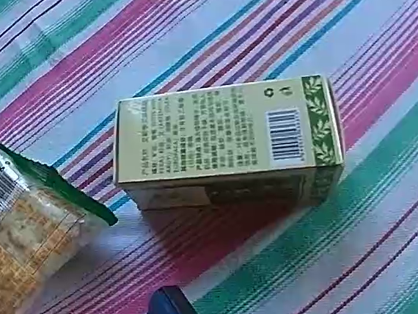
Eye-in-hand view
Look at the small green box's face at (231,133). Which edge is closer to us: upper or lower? lower
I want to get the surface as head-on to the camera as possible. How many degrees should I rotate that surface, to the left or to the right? turn it 6° right
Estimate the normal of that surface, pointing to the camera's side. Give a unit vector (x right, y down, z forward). x=-0.14, y=-0.35, z=-0.93
